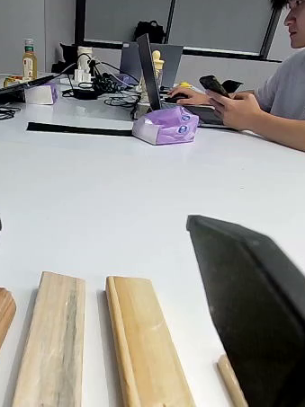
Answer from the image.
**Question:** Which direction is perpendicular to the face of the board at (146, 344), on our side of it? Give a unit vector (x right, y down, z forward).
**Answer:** x=0.16, y=-0.87, z=-0.47

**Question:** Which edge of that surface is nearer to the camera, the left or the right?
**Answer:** left

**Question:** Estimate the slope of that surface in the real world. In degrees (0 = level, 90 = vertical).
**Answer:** 0°

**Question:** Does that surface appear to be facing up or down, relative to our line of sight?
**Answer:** up

